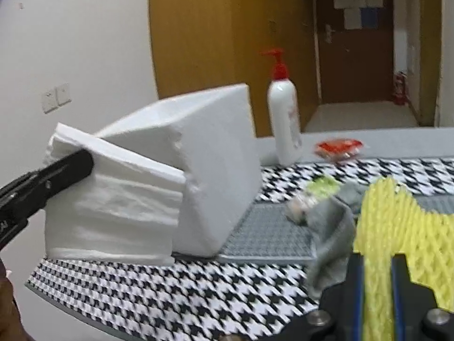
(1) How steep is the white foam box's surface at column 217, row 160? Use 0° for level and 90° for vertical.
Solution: 90°
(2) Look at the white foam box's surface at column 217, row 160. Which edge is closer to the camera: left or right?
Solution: the left edge
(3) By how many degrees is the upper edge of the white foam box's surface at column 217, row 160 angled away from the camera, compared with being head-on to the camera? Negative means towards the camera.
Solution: 3
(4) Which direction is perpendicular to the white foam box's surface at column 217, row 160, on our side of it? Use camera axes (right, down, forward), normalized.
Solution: x=0.84, y=-0.02, z=-0.54
